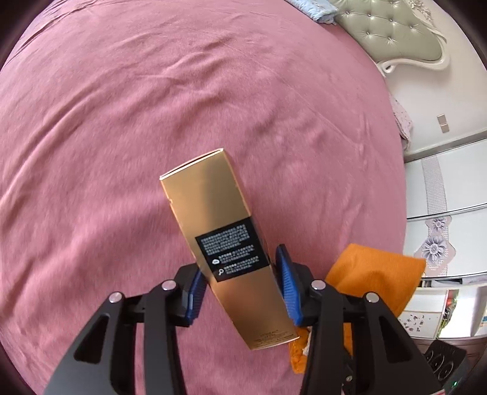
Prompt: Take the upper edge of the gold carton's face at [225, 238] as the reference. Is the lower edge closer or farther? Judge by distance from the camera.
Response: Farther

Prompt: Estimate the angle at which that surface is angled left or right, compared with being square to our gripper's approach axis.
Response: Right by 2°

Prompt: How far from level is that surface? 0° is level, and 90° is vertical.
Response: 30°

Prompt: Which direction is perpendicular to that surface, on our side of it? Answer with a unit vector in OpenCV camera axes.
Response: [0.05, 0.11, -0.99]

